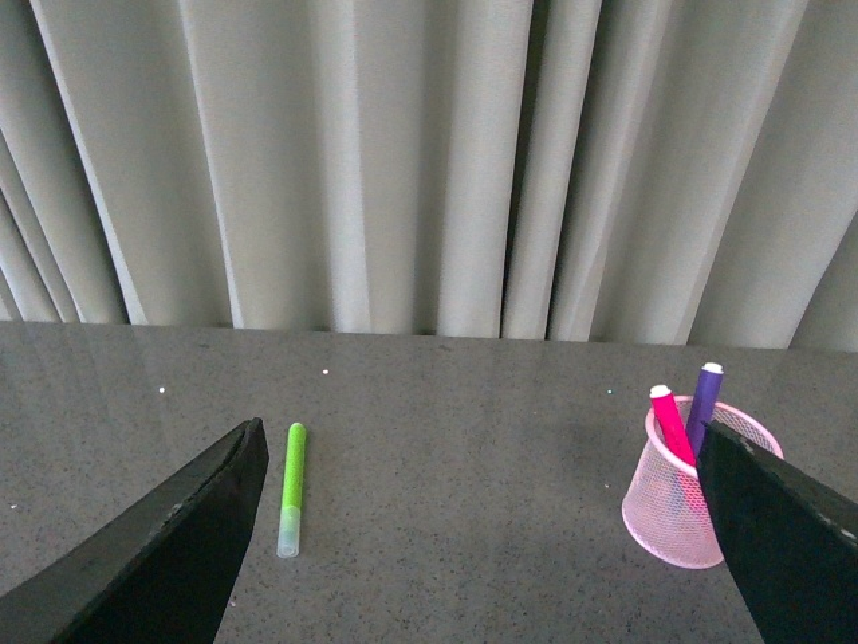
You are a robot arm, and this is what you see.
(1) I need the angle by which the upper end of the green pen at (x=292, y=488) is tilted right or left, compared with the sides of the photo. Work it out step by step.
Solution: Ends: upper (x=296, y=423); lower (x=288, y=557)
Result: Right by 4°.
